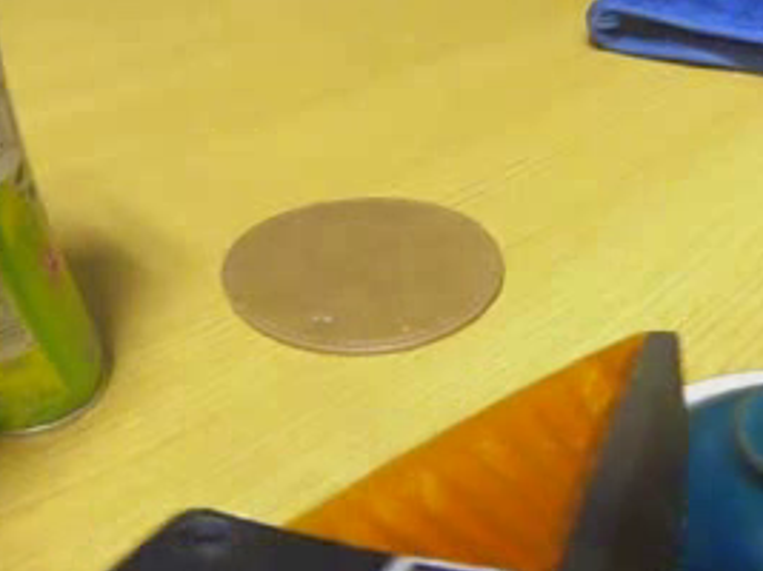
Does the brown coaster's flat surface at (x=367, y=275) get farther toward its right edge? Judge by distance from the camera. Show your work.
Normal (right, down, forward): [-0.10, -0.80, -0.59]
Result: No
